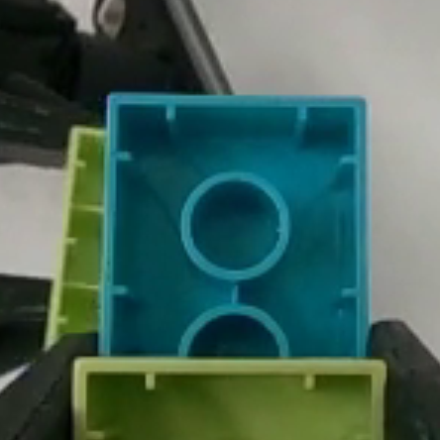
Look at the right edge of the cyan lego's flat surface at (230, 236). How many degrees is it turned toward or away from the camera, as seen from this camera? 1° away
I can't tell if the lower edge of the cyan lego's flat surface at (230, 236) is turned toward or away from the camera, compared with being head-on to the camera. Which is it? toward
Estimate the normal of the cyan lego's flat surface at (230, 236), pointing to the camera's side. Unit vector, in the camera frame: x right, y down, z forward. x=0.00, y=-0.25, z=-0.97
